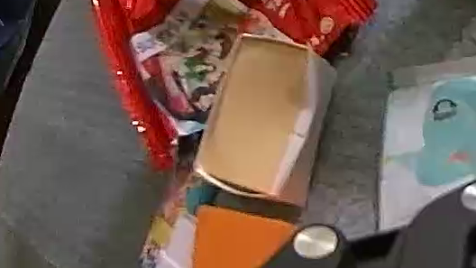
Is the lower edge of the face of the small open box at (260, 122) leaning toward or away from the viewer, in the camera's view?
toward
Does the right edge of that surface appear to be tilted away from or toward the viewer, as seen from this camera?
toward
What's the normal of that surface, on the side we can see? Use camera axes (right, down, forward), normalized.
[-0.55, -0.31, -0.78]
